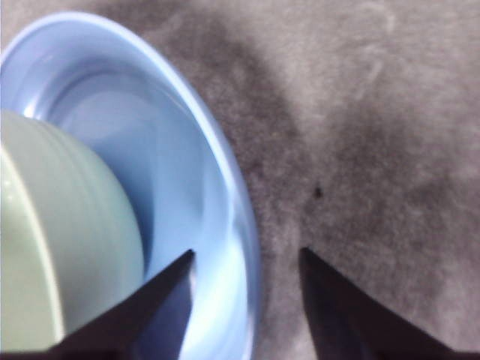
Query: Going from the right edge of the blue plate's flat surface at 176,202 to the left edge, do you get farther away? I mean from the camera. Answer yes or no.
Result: Yes
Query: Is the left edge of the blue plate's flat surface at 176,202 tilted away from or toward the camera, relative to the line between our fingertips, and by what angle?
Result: Away by 33 degrees
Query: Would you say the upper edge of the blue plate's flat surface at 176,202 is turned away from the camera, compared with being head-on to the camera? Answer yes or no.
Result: No
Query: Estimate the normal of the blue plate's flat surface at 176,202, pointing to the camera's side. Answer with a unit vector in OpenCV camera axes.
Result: (-0.56, 0.15, -0.82)
